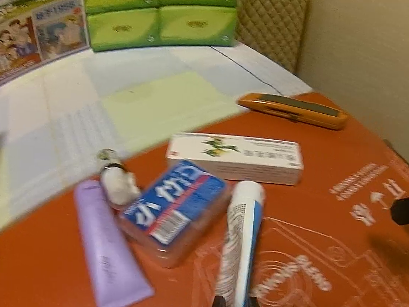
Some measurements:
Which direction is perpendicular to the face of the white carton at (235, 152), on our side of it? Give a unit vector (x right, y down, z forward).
(0.01, -0.72, -0.69)
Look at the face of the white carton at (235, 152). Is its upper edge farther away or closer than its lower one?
Farther away.
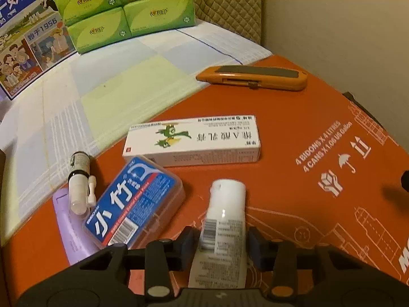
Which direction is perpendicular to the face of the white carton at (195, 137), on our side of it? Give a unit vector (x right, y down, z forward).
(-0.10, -0.56, -0.82)
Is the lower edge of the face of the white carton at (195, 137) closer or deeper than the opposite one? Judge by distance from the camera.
Closer.
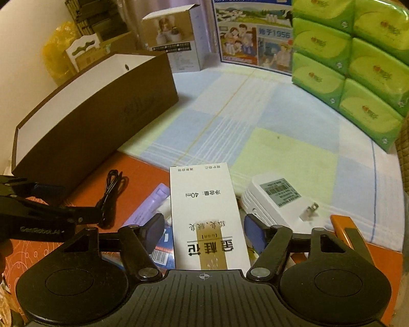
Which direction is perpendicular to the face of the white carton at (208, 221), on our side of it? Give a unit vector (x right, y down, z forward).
(-0.02, -0.60, -0.80)
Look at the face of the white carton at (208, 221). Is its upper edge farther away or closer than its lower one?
Farther away.
